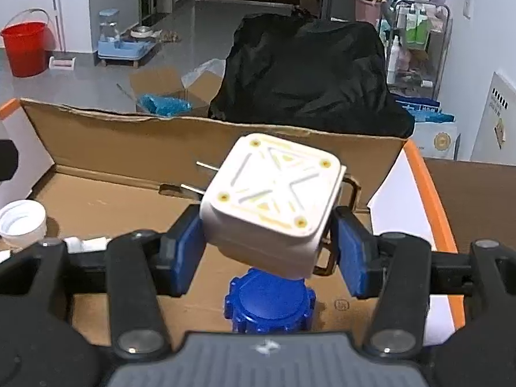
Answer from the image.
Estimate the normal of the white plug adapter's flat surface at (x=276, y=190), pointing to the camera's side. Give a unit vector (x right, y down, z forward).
(0.01, -0.60, -0.80)

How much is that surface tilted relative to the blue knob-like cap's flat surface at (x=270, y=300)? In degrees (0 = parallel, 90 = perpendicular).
14°.

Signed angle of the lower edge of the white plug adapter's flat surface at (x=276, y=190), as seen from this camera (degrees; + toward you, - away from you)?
37

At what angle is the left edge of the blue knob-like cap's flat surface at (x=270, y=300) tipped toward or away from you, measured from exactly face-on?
Toward me by 4°.

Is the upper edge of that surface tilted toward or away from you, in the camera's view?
Away from me.

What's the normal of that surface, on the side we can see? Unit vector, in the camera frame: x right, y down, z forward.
(0.04, -0.77, -0.64)

